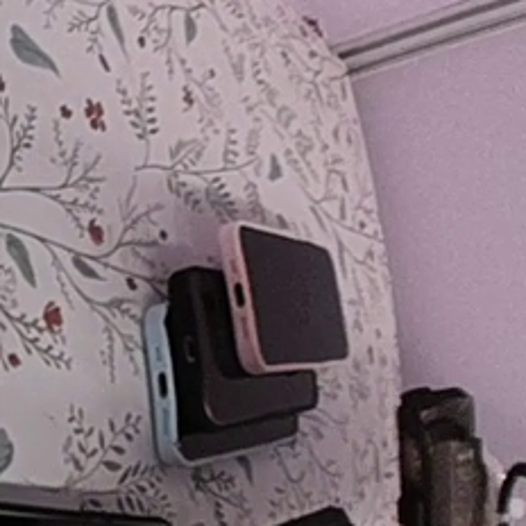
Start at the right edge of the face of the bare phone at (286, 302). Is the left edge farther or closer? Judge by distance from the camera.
Closer.

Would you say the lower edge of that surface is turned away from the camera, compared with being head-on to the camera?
No.

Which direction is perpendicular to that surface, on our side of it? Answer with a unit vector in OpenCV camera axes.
(0.90, -0.22, -0.38)

